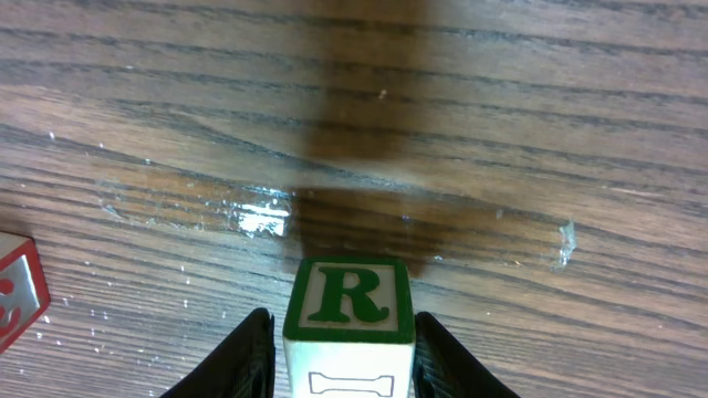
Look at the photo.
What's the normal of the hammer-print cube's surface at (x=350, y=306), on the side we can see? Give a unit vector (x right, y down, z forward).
(0.00, -0.85, -0.53)
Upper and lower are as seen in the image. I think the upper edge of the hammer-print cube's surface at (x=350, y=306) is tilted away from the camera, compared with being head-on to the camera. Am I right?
Yes.
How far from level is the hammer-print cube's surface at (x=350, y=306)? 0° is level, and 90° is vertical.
87 deg.
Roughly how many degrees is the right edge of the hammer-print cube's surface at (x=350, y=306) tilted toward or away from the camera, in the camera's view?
Toward the camera by 1 deg.
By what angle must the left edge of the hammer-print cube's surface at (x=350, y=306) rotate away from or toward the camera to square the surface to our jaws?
0 deg.
